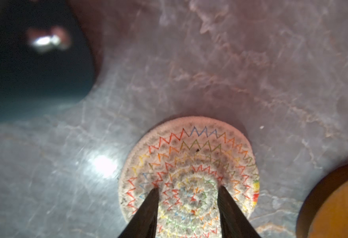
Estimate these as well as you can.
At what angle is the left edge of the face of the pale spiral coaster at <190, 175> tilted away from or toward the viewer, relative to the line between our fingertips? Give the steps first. Normal (right, down, forward): x=-0.02, y=0.22, z=-0.98
Line between the fingertips: x=0.99, y=0.00, z=-0.11
Result: 5 deg toward the viewer
